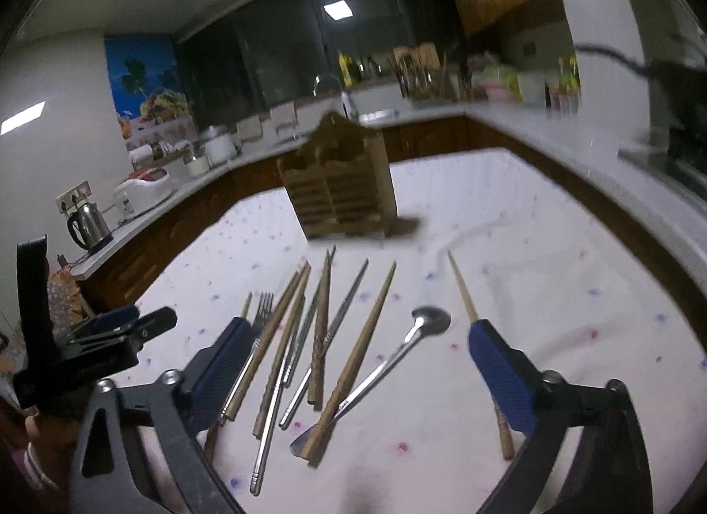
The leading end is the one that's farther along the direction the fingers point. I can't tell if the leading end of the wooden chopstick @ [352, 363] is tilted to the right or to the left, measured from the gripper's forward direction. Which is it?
Right.

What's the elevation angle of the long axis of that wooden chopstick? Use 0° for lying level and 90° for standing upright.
4°.

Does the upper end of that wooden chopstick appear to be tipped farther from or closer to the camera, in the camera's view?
Farther.

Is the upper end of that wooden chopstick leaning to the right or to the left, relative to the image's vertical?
Right.

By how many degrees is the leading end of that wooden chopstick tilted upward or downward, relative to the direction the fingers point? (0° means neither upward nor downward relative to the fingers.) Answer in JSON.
{"direction": "up", "degrees": 17}

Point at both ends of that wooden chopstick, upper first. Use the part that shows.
[396, 263] and [305, 459]

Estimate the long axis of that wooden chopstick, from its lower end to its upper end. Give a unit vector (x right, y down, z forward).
[0.35, -0.54, 0.77]

